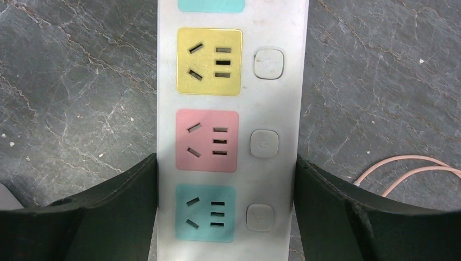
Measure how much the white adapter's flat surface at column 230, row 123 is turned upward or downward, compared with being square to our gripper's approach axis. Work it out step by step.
Normal (right, down, forward): (0.00, 0.10, -0.99)
Fingers: (0.00, -0.77, 0.63)
Result: 45° up
